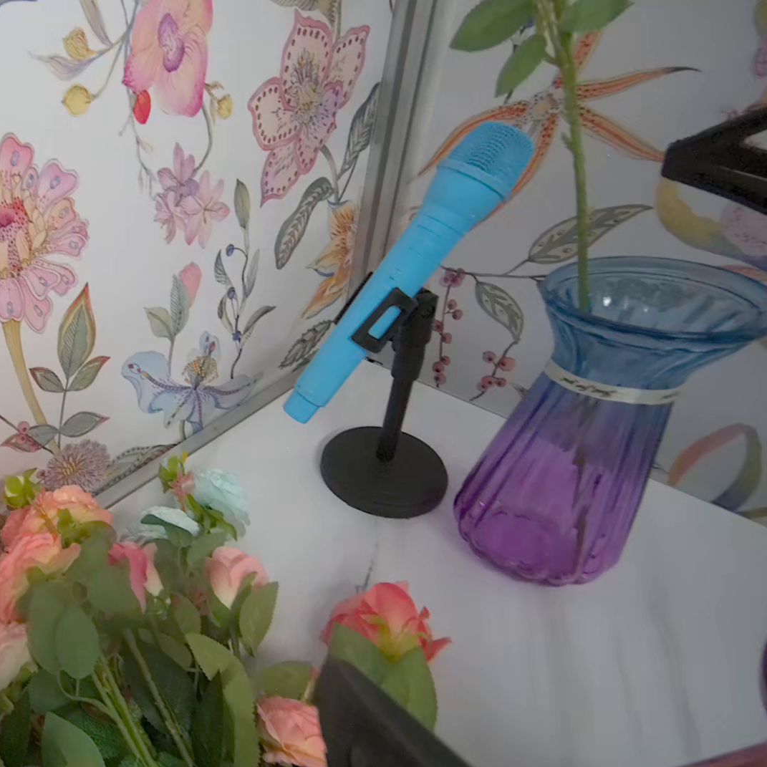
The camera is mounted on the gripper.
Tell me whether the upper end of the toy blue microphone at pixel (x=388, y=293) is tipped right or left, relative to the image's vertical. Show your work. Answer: Ends: upper (x=512, y=126); lower (x=294, y=418)
Result: right
